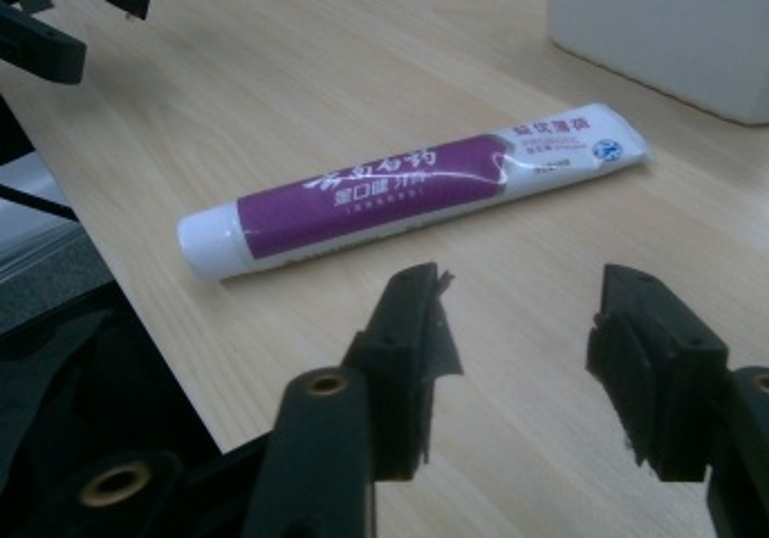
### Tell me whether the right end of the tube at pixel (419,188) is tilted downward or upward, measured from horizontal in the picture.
Up

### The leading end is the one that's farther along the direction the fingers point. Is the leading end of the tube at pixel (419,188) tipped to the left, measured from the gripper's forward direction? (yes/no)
No

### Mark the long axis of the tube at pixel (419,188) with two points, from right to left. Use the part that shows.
(642,126) and (183,254)

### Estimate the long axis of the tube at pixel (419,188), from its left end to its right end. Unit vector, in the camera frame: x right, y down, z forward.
[0.95, -0.30, 0.03]

